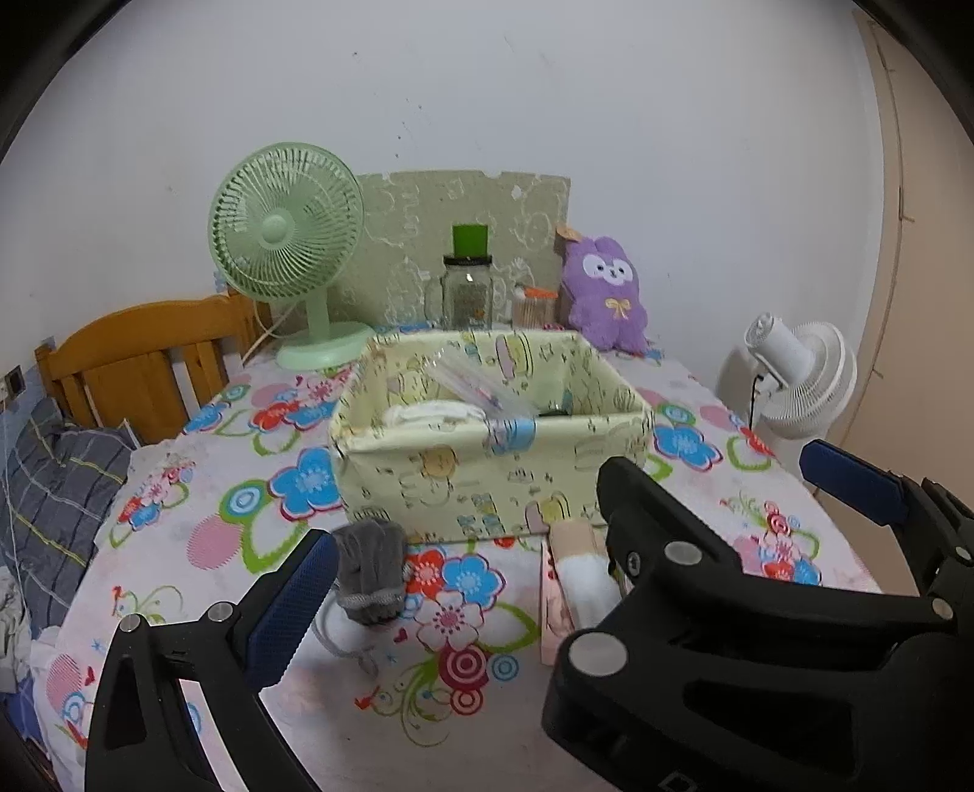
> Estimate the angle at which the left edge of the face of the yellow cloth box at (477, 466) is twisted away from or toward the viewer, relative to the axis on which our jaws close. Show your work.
Normal (right, down, forward): [0.17, 0.49, -0.86]
Line between the fingertips: [1.00, 0.01, 0.00]
Result: 10° toward.
